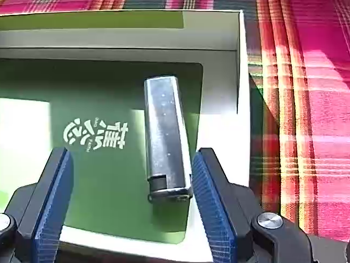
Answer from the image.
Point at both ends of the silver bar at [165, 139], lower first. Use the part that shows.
[170, 202] and [160, 76]
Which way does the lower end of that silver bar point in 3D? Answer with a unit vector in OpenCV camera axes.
(0.09, 0.86, -0.50)
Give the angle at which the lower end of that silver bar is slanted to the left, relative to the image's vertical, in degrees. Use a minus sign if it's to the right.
-4
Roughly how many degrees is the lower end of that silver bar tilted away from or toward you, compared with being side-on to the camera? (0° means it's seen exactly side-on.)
30° toward
